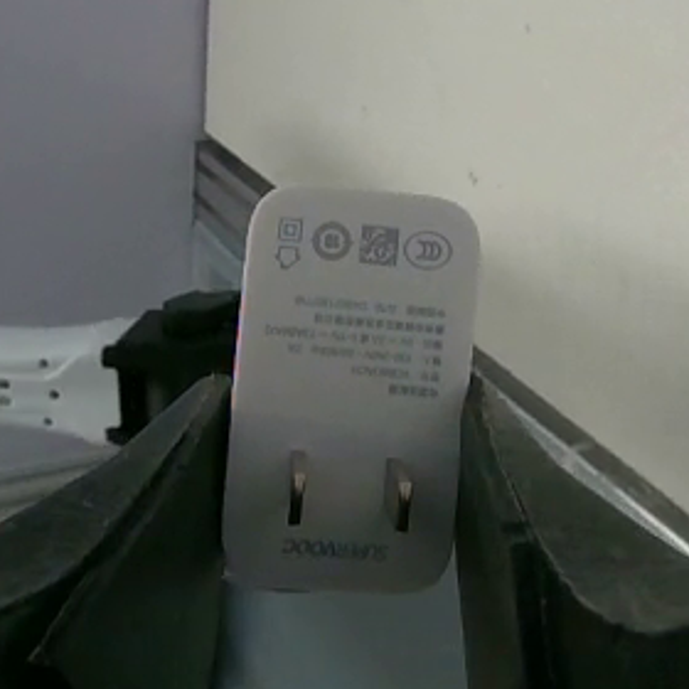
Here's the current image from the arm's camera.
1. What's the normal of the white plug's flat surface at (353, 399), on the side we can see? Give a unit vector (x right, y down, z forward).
x=0.02, y=0.07, z=-1.00
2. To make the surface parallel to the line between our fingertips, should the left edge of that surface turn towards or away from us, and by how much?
Turn it 4° away from us
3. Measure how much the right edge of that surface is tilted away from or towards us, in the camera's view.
1° away from us
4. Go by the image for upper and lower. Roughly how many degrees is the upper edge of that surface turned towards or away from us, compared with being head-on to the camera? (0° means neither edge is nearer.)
7° towards us
